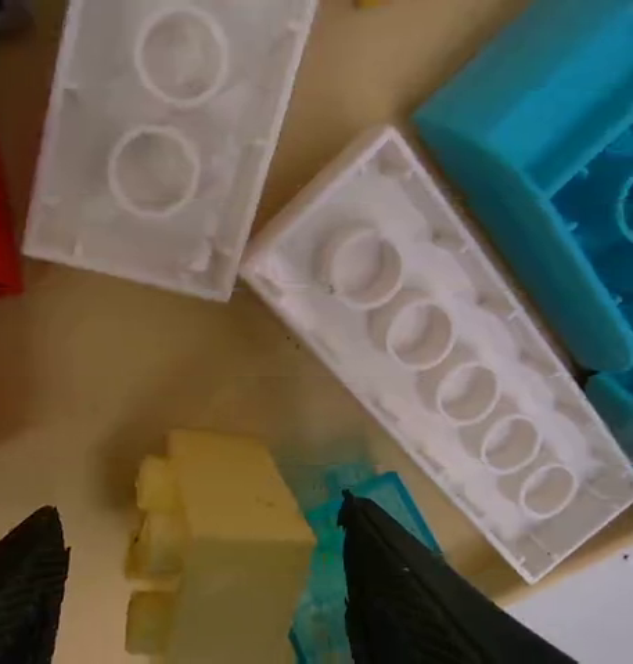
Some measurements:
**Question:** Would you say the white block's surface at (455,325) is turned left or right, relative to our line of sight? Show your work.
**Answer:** Normal (right, down, forward): x=0.25, y=0.34, z=-0.91
Result: right

